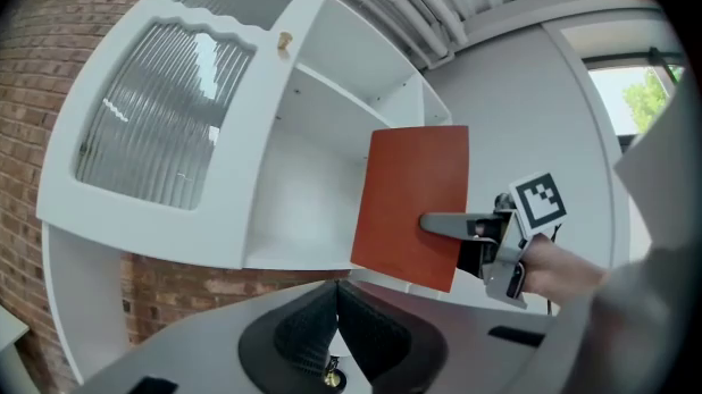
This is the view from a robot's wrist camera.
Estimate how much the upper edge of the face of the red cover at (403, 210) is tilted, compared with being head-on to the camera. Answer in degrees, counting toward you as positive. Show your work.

Normal (right, down, forward): [-0.53, -0.15, -0.83]
Result: -5

